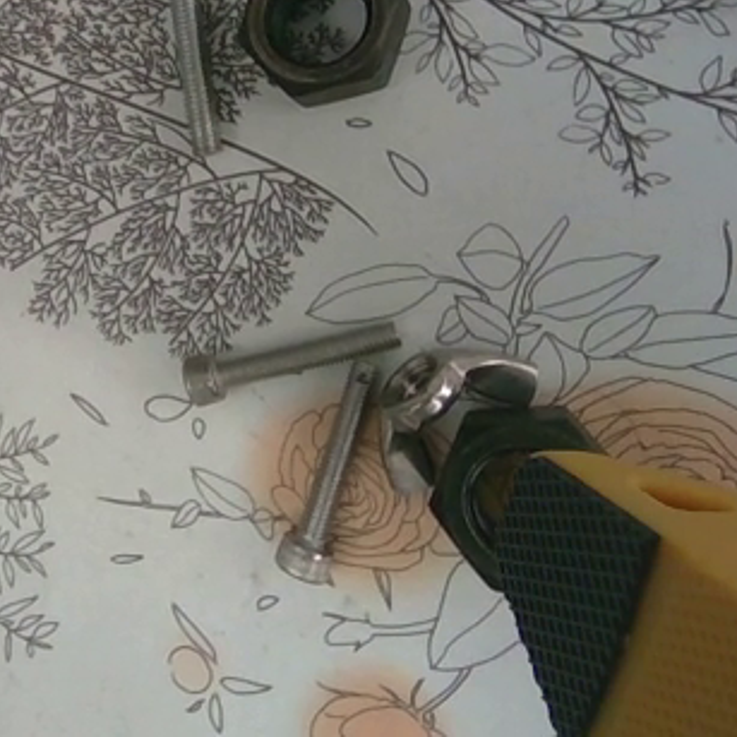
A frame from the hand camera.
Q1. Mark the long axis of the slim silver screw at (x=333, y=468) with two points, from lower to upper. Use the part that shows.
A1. (x=299, y=579) and (x=366, y=362)

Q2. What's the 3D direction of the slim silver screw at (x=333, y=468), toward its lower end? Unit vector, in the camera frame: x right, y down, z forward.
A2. x=-0.31, y=0.95, z=0.09

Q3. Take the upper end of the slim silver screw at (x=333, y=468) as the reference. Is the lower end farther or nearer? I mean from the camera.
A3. farther

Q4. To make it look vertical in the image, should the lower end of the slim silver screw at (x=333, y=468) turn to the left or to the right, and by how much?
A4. turn it right by 17°

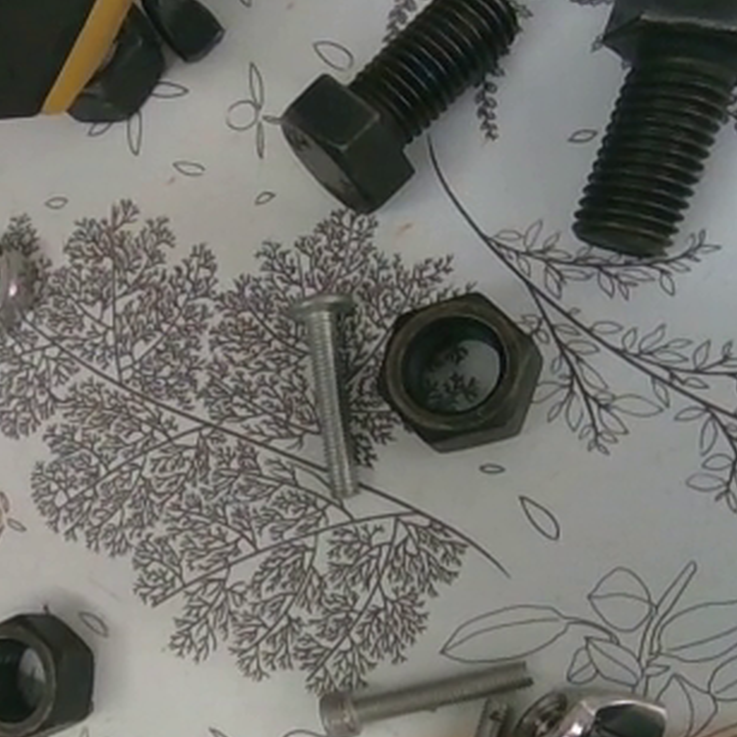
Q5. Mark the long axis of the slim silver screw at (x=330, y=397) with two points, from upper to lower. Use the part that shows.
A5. (x=316, y=295) and (x=343, y=497)

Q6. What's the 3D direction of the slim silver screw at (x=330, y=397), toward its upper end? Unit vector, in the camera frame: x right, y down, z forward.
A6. x=-0.14, y=-0.97, z=0.18

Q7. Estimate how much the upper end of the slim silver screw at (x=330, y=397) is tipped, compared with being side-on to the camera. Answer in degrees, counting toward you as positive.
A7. -9

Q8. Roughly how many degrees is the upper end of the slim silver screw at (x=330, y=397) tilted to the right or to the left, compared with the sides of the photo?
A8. left by 8°

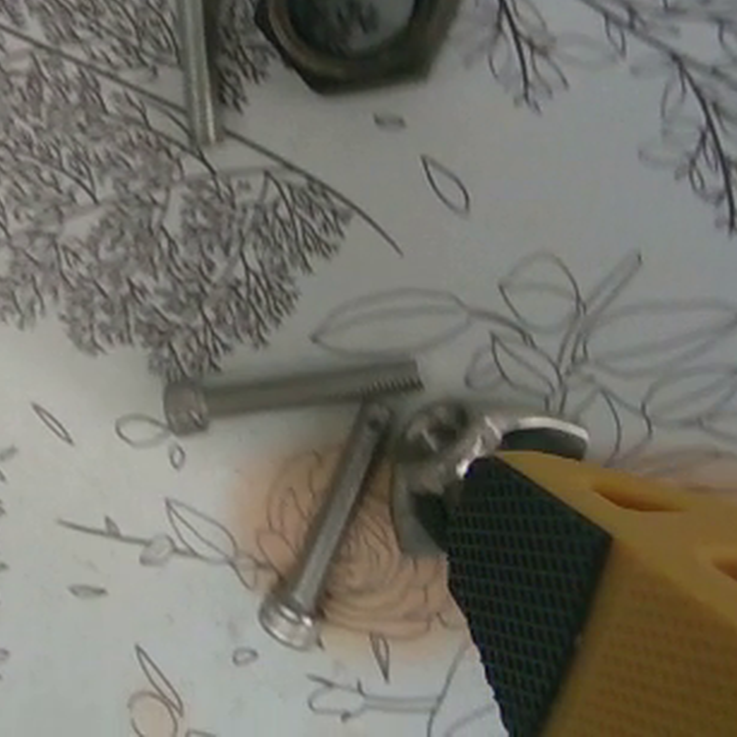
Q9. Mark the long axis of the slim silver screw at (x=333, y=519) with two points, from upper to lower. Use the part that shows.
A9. (x=383, y=402) and (x=279, y=641)

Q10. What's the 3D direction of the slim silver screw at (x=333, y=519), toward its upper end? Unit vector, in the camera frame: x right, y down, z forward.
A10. x=0.40, y=-0.91, z=-0.13

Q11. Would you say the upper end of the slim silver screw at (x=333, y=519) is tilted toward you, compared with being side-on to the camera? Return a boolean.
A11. true

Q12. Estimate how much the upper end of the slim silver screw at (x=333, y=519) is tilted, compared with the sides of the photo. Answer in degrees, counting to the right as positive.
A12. 23

